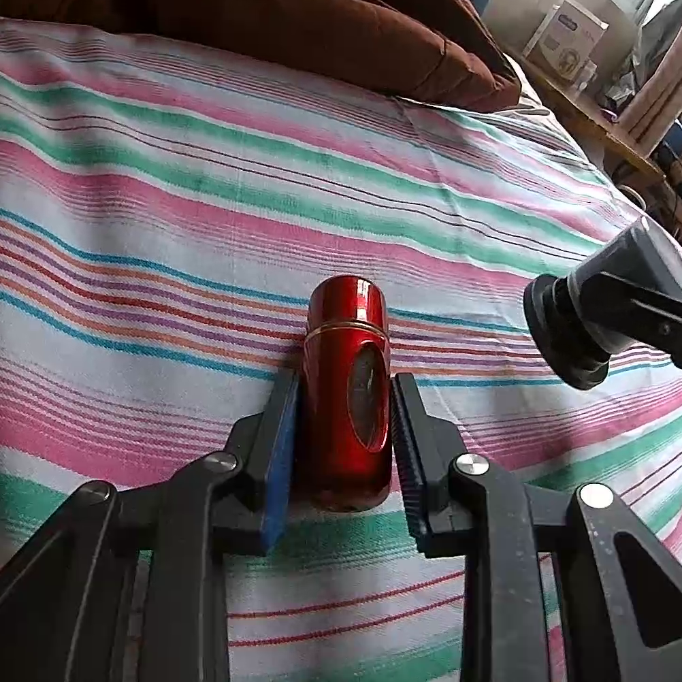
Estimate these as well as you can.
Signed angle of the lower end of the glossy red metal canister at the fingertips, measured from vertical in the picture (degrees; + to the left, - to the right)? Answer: 1
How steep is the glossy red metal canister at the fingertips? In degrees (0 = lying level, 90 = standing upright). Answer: 5 degrees
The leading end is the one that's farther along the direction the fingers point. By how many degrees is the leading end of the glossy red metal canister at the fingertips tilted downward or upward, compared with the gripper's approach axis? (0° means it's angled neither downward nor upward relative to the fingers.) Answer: Upward by 36 degrees
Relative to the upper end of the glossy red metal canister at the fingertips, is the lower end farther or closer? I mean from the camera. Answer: Closer
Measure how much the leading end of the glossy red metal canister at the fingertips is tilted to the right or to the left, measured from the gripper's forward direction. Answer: To the right by 1 degree
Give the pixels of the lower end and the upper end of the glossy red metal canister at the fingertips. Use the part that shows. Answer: (344, 510) and (348, 275)
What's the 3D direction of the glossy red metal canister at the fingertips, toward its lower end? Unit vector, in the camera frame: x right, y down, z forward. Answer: (-0.02, 0.88, -0.48)
